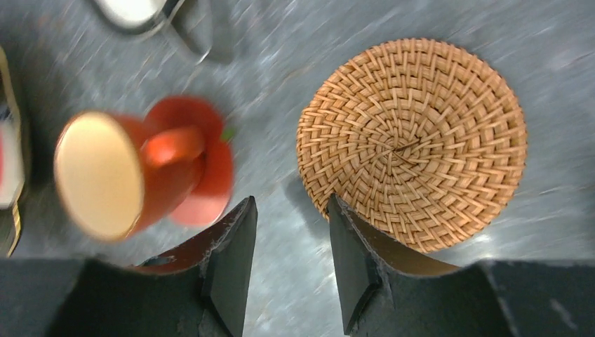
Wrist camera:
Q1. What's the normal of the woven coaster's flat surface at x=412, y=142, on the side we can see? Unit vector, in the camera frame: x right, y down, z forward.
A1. [-0.38, 0.06, -0.92]

